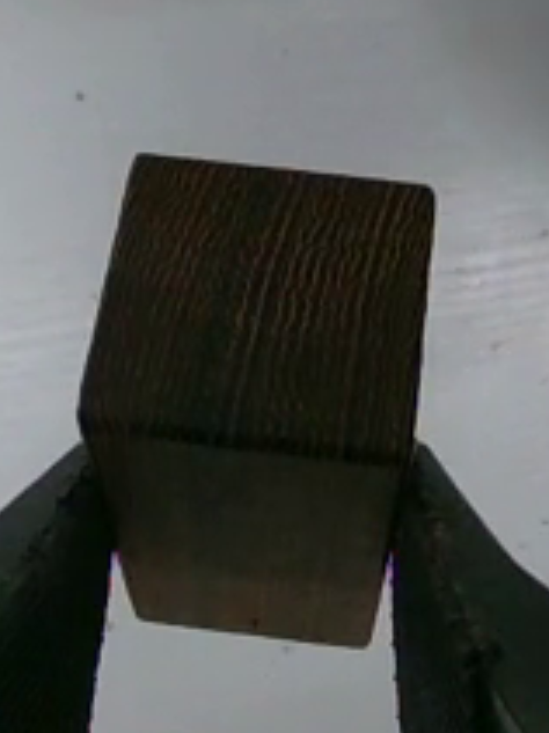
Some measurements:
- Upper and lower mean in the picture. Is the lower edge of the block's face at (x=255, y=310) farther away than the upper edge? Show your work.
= Normal (right, down, forward): (-0.02, -0.47, -0.88)
Result: No.
